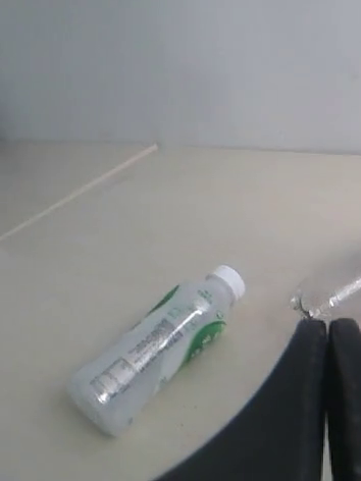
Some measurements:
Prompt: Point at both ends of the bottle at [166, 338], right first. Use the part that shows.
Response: [236, 271] and [86, 415]

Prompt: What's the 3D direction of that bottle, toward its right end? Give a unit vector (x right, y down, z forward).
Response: [0.69, -0.58, 0.42]

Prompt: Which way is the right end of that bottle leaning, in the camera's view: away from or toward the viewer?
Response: Away

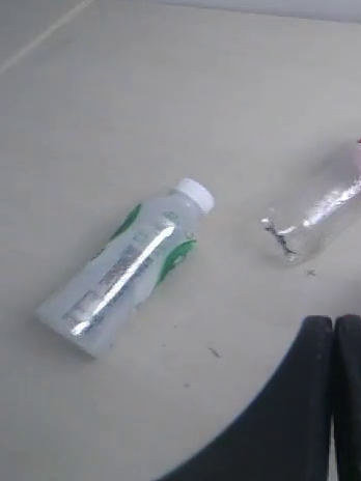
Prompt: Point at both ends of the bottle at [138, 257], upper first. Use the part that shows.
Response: [199, 183] and [68, 339]

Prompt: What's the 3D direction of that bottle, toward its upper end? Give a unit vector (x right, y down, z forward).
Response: [0.58, -0.77, 0.26]

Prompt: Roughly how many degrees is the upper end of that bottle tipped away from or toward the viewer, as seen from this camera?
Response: 12 deg away

